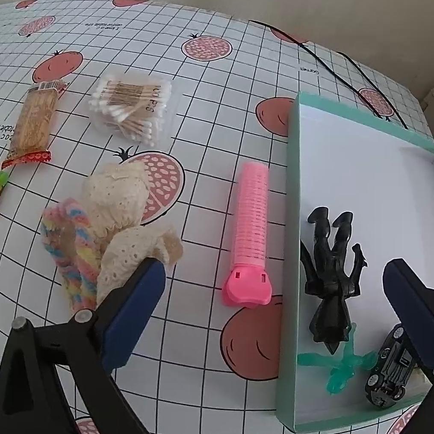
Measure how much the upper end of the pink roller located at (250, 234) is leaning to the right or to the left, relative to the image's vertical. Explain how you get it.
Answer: Ends: upper (254, 161); lower (246, 306)
Result: 3 degrees to the right
